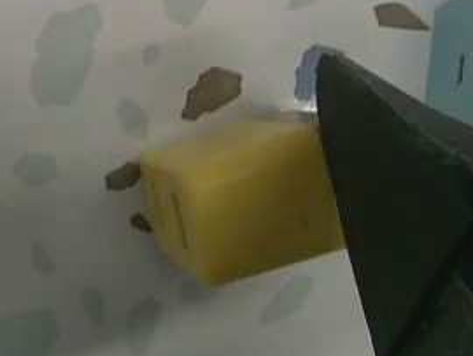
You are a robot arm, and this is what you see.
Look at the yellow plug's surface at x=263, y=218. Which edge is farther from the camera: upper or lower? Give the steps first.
Normal (right, down, forward): x=0.25, y=0.23, z=-0.94
Result: the lower edge
